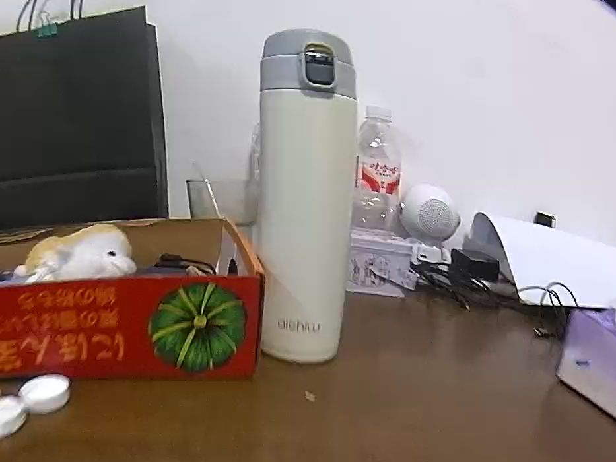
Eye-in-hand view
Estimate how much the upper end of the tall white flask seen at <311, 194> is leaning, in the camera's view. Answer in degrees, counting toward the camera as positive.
5
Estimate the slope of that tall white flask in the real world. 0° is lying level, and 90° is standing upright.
89 degrees
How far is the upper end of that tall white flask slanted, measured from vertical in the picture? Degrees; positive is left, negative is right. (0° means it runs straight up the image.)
-2
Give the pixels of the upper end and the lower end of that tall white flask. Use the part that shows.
<309, 30> and <299, 362>
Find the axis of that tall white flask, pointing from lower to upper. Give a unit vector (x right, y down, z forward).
(0.08, -0.98, -0.16)
